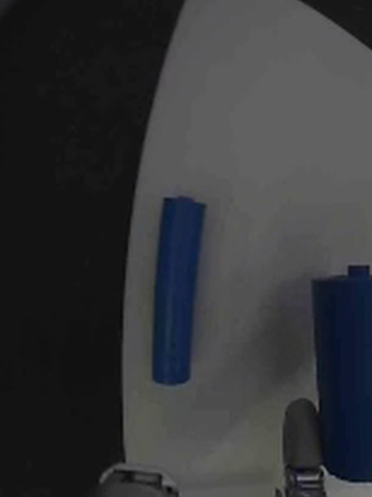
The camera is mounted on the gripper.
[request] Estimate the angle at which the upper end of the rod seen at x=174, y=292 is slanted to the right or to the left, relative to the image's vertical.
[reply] 3 degrees right
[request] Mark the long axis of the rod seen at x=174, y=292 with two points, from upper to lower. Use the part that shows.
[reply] x=183, y=196 and x=172, y=385
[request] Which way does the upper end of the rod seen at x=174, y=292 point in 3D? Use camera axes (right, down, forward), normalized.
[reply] [0.08, -1.00, -0.04]
